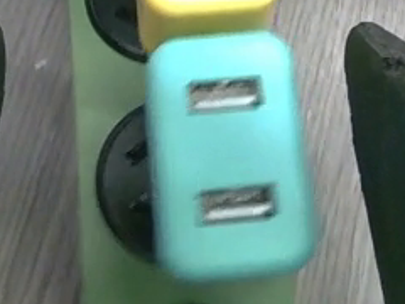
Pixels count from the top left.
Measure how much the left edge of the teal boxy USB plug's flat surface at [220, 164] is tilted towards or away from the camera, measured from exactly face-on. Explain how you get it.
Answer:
Normal (right, down, forward): [0.09, -0.07, -0.99]
Result: 7° towards
